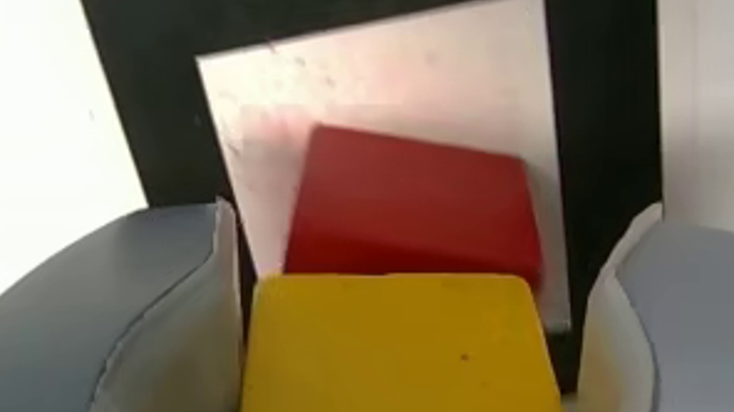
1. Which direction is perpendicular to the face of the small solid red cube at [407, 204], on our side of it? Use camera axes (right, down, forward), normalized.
(0.14, -0.86, -0.49)
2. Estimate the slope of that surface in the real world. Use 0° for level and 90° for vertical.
88°
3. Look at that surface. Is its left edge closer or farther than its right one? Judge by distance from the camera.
Closer
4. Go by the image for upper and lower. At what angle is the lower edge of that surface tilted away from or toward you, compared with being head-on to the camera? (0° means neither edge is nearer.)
Toward me by 61°
